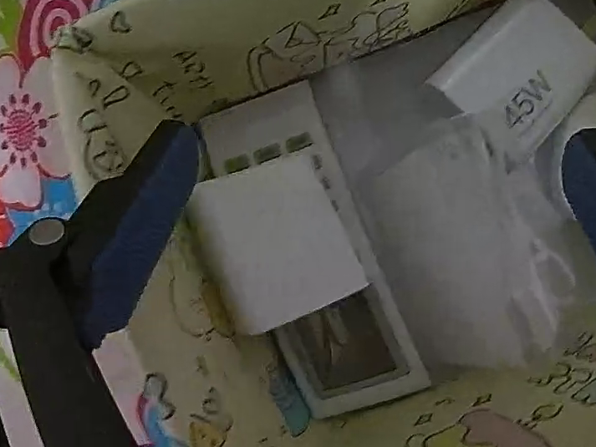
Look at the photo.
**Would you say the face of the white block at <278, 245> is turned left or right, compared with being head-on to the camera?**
right

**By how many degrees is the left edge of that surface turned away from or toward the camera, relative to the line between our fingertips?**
23 degrees toward the camera

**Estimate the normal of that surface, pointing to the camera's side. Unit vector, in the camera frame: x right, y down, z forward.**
(0.28, -0.12, -0.95)

